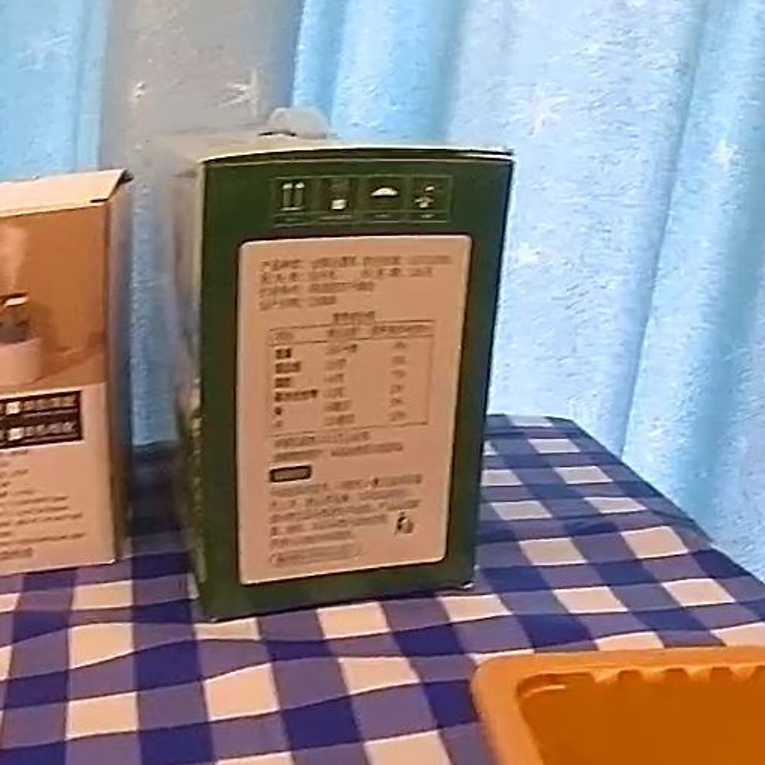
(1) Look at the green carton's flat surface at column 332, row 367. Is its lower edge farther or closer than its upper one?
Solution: Farther.
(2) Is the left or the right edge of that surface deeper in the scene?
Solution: Right.
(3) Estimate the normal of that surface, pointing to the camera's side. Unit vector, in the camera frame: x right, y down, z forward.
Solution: [0.25, 0.27, -0.93]
